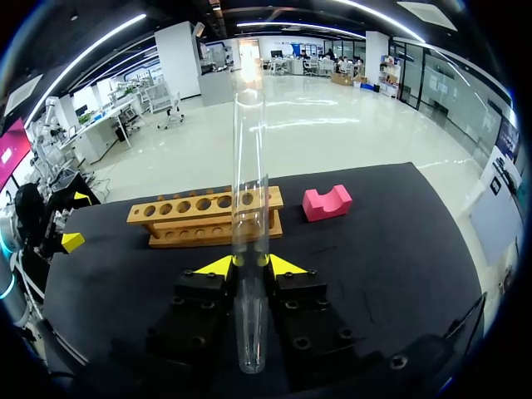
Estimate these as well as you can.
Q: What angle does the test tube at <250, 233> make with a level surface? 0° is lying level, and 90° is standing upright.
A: 34°
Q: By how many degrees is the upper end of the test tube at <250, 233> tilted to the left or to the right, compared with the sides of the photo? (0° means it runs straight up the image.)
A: 0°
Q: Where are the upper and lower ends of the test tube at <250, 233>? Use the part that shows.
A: <251, 89> and <252, 373>
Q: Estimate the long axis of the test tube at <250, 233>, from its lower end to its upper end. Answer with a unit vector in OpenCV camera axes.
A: (-0.01, -0.99, 0.14)
